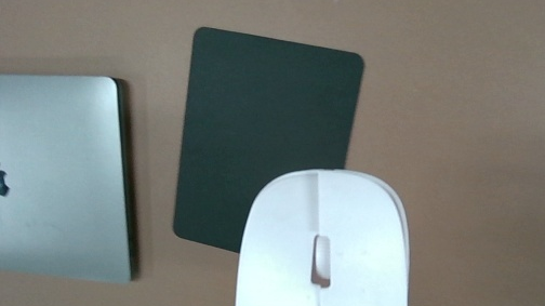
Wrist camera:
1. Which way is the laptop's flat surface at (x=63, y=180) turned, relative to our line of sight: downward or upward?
down
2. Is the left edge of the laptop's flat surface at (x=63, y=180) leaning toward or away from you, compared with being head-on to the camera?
away
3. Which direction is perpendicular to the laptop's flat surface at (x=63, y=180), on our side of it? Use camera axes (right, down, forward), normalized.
[-0.35, 0.12, -0.93]
